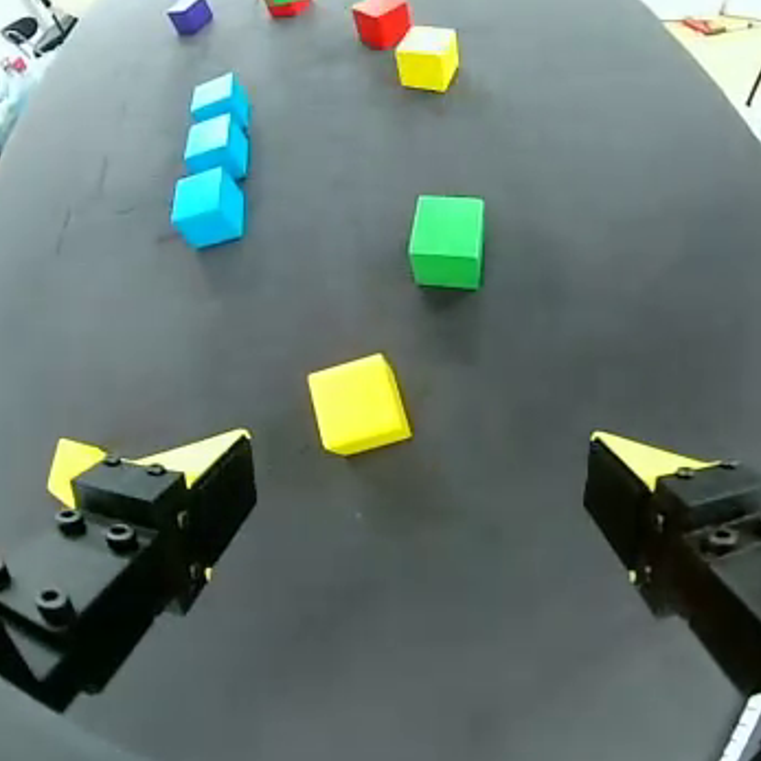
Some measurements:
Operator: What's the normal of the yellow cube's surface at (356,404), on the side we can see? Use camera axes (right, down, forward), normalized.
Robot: x=-0.18, y=-0.27, z=-0.95
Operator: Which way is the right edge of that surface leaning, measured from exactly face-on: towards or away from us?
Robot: Towards.
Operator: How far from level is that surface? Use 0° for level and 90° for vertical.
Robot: 1 degree.
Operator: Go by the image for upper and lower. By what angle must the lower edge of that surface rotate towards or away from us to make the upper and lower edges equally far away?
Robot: Turn it away from us by 13 degrees.
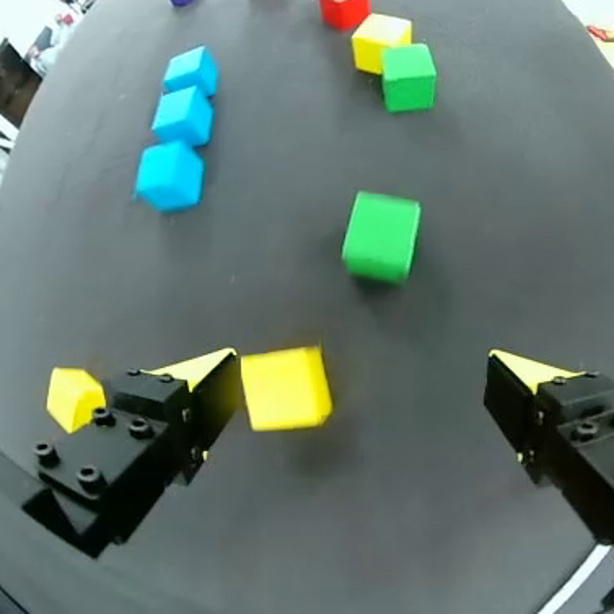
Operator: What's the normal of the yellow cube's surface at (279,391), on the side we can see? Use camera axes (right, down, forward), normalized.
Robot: x=-0.22, y=-0.17, z=-0.96
